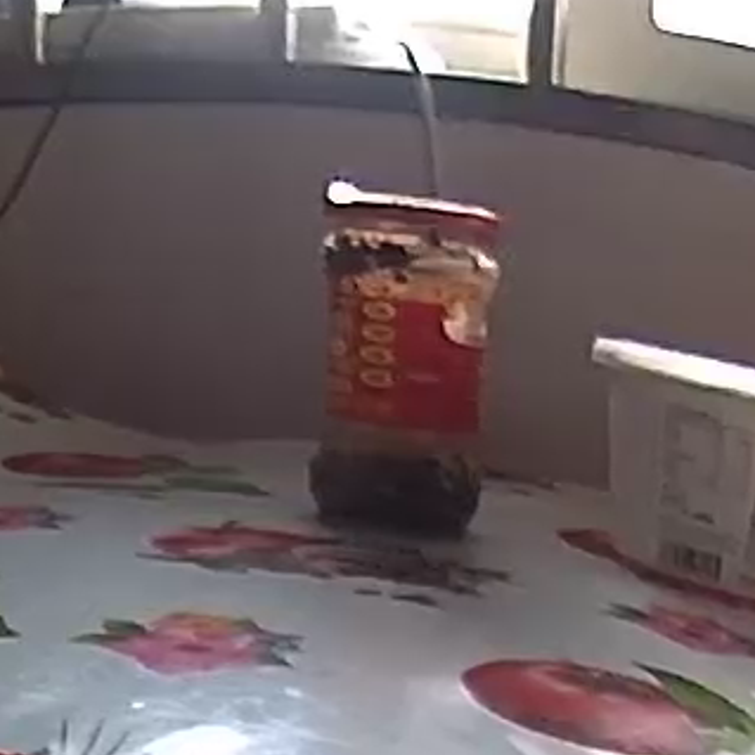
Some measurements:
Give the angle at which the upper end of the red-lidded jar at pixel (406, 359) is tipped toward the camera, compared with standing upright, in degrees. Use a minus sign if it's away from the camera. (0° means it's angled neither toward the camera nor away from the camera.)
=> 0
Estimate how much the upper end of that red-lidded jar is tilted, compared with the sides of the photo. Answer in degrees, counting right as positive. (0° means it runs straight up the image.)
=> 4
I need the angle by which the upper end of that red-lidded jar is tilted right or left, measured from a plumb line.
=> 1 degree right
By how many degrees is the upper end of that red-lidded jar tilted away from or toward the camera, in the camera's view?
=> 5 degrees toward
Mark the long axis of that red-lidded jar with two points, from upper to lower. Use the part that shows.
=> (417, 190) and (391, 530)
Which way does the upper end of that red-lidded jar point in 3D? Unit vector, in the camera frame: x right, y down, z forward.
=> (0.10, -0.99, -0.10)
